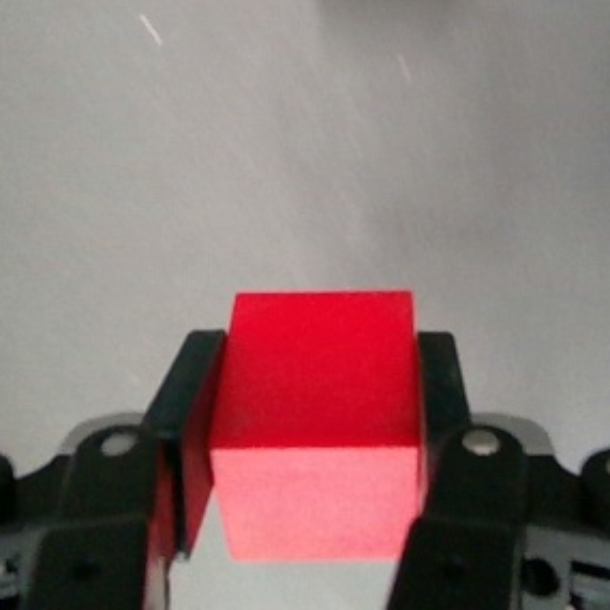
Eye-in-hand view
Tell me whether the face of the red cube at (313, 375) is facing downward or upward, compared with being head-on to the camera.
Up
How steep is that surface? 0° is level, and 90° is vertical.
89°
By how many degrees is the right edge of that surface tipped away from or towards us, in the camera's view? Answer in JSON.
{"direction": "towards", "degrees": 3}
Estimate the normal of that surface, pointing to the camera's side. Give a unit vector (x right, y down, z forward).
x=-0.05, y=-0.69, z=-0.72
